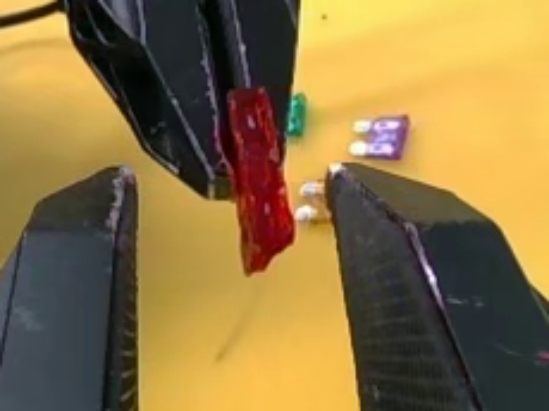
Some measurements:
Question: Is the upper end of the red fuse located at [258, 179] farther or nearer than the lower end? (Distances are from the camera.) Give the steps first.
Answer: Ends: upper [245, 88]; lower [270, 271]
Axis, lower to upper (right, down, forward): [-0.13, -0.93, 0.34]
Result: Farther.

